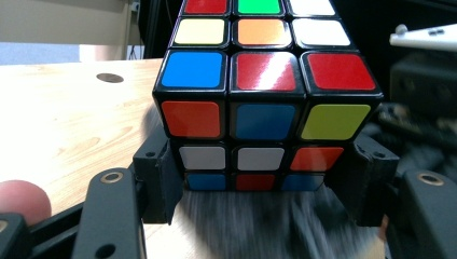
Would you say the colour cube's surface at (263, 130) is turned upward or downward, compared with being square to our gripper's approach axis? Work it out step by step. Normal (right, down, forward): [-0.03, 0.77, -0.64]
Fingers: [0.00, -0.32, 0.95]
Result: down
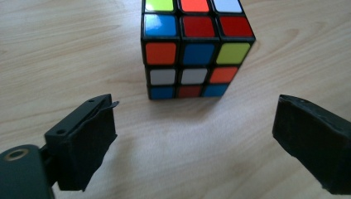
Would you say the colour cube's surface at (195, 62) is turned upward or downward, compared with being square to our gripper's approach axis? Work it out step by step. Normal (right, down, forward): [0.09, 0.86, -0.50]
Fingers: [0.00, -0.32, 0.95]
Result: down
